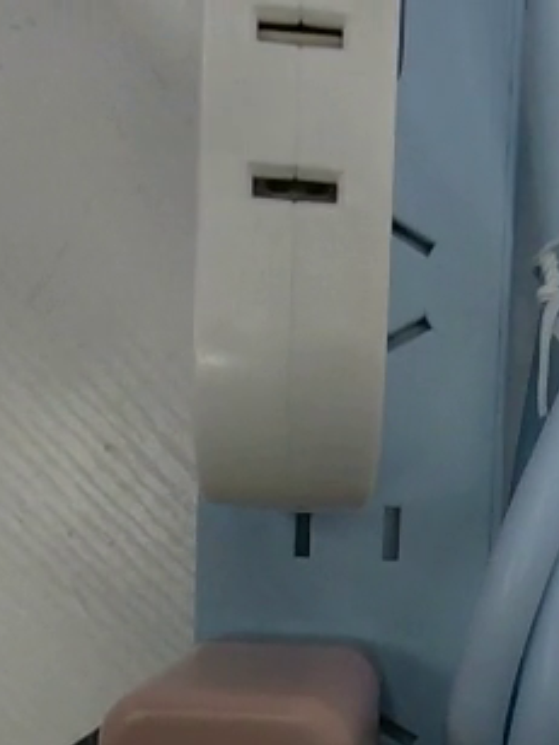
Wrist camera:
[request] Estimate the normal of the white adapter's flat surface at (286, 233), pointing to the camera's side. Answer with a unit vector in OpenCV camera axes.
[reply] (-0.05, -0.10, -0.99)
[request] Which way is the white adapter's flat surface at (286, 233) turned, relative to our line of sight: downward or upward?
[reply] Up
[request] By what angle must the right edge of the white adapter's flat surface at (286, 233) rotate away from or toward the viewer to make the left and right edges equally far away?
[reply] Turn it 2 degrees away from the viewer
